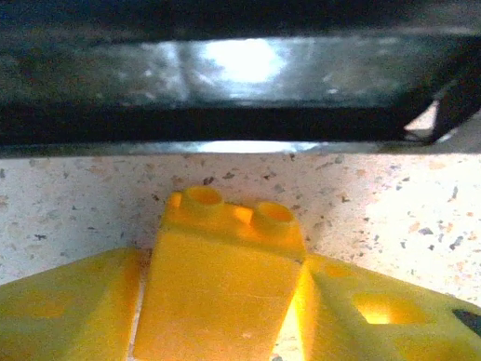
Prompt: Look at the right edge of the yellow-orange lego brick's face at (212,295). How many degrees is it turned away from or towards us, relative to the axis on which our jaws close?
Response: 2° towards.

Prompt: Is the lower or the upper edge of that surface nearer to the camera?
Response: Upper.

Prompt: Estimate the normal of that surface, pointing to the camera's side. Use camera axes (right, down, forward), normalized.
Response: x=0.03, y=0.38, z=-0.93

